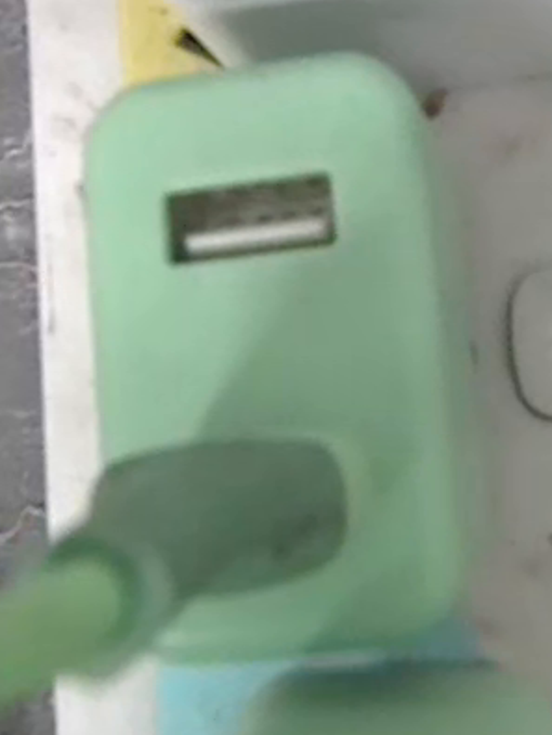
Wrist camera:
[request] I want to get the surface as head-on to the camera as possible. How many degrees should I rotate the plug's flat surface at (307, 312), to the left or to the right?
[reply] Turn it 8° right.
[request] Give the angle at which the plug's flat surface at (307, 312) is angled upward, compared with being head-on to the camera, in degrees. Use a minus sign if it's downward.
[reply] 4
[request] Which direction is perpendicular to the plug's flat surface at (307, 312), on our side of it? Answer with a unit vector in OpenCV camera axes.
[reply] (-0.17, -0.03, -0.99)
